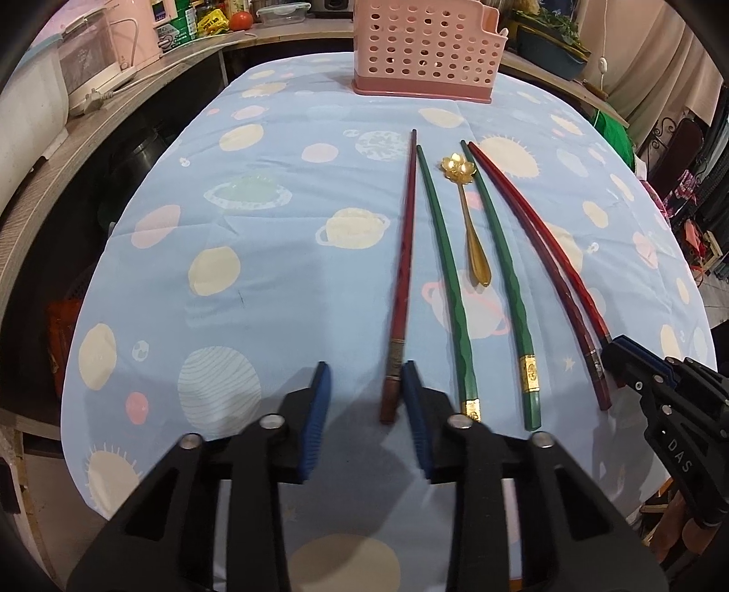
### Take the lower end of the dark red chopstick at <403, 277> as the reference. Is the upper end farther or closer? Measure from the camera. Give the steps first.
Ends: upper <413, 129>; lower <386, 425>
Axis, lower to upper (right, down, forward): x=0.15, y=-0.88, z=0.45
Result: Farther

